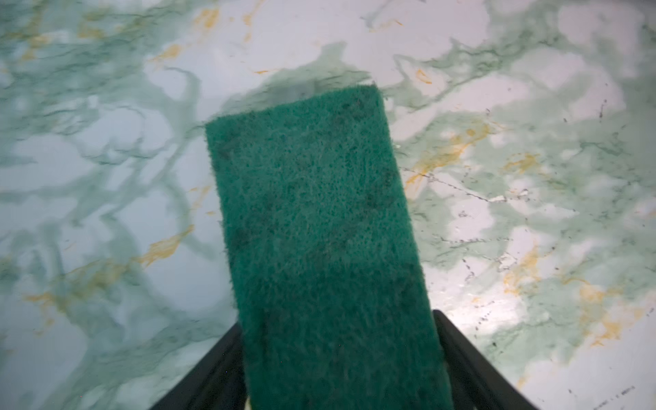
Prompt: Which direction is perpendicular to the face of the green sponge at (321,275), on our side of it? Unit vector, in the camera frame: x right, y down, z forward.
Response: [-0.08, -0.06, -0.99]

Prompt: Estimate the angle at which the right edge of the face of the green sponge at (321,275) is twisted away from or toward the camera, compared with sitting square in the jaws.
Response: 2° toward

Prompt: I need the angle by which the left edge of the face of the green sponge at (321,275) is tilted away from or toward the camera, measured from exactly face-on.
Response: 6° away

